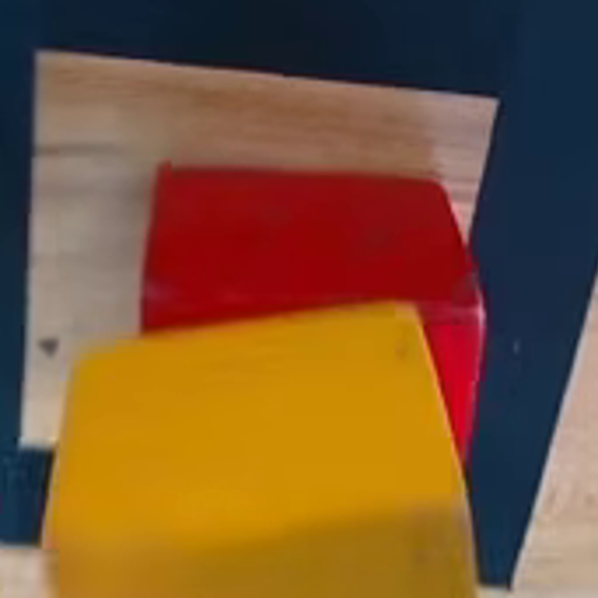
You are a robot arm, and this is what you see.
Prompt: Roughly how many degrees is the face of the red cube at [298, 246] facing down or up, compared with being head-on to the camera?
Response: Up by 66 degrees.

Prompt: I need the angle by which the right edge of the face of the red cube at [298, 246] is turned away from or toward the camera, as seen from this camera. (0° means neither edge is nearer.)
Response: Away by 5 degrees.

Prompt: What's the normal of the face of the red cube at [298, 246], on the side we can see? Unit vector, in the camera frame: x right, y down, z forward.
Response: x=0.03, y=-0.90, z=-0.44

